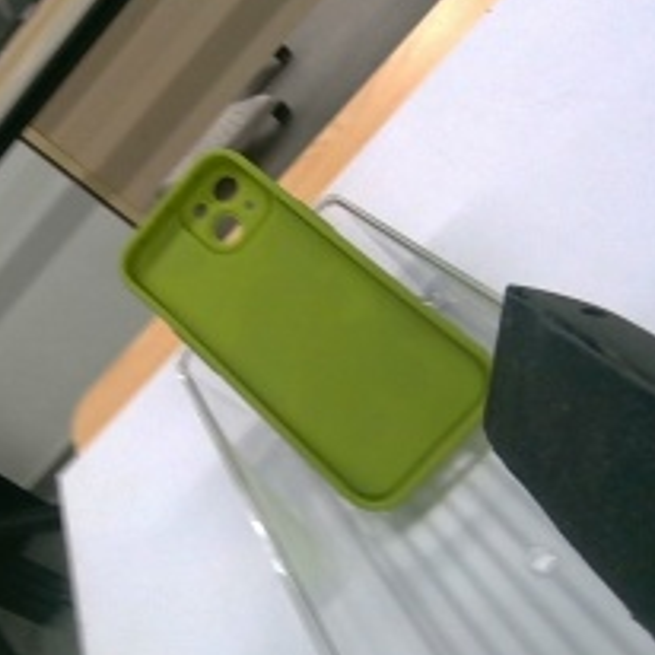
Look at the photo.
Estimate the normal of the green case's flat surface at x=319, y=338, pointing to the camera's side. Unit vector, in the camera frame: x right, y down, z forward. [-0.15, -0.07, -0.99]
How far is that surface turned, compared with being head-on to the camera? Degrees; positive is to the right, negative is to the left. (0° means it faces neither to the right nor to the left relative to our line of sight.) -9
